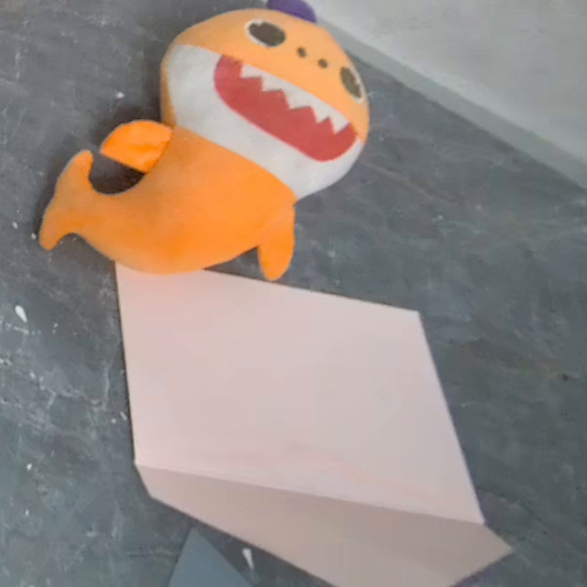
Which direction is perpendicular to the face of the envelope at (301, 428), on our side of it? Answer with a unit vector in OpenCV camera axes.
[0.69, -0.22, -0.69]
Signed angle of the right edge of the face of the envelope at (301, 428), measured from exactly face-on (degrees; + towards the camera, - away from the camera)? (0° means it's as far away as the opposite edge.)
-44
